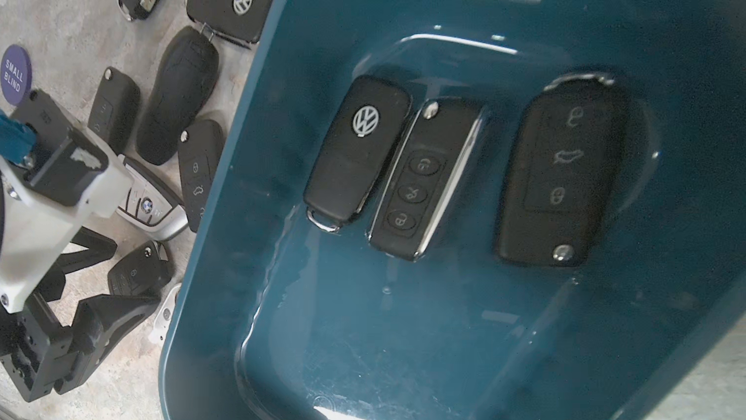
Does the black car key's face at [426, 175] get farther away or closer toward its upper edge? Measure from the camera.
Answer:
farther away
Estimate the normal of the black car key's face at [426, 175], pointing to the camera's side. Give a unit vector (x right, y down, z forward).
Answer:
[-0.21, -0.18, -0.96]
